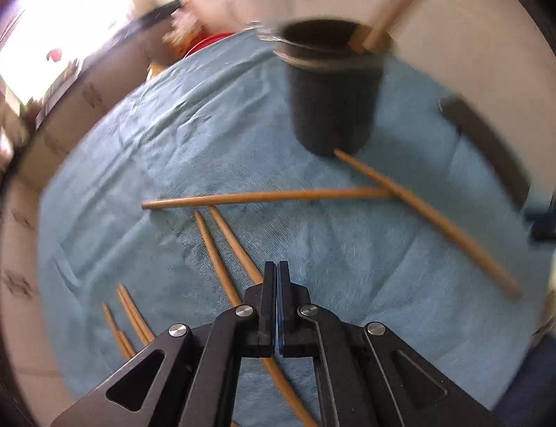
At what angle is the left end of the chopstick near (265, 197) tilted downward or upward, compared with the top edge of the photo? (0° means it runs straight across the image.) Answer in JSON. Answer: {"direction": "down", "degrees": 3}
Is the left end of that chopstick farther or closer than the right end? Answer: farther
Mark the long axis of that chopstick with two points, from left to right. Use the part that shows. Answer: (141, 205) and (389, 192)
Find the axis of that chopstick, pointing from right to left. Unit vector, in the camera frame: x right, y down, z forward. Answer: [-0.99, 0.04, 0.13]
